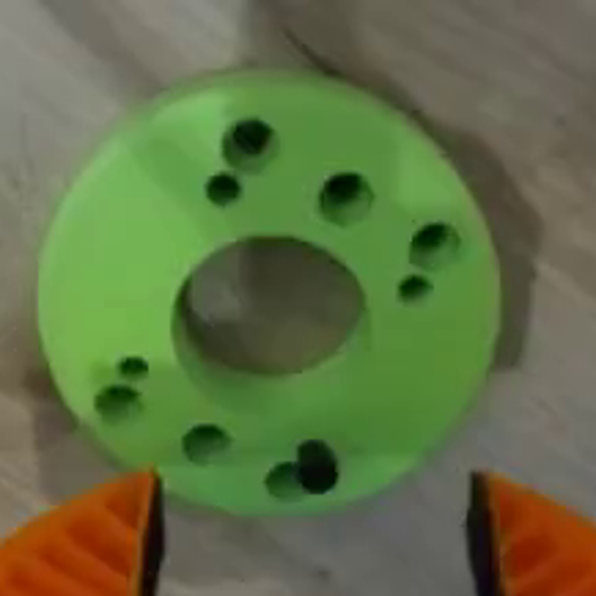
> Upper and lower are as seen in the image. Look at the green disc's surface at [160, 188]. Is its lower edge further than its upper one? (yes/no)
Yes
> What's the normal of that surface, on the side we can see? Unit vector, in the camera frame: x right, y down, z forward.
[0.05, 0.37, -0.93]
